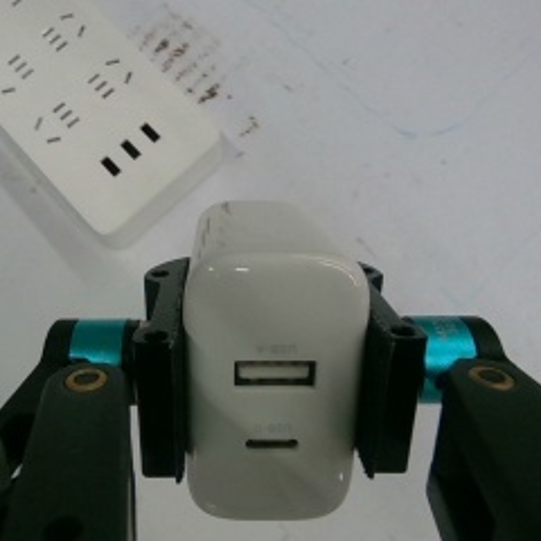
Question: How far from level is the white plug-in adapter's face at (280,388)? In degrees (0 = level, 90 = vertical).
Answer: 27°

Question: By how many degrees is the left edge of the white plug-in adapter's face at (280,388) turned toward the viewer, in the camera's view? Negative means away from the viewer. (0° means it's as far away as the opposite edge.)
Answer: 9

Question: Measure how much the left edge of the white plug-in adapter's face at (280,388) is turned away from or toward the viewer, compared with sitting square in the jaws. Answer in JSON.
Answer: {"direction": "none", "degrees": 0}

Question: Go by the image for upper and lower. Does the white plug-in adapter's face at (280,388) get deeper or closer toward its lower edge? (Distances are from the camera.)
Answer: deeper

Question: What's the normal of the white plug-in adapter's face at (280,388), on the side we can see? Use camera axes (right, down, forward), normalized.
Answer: [0.13, 0.27, -0.95]

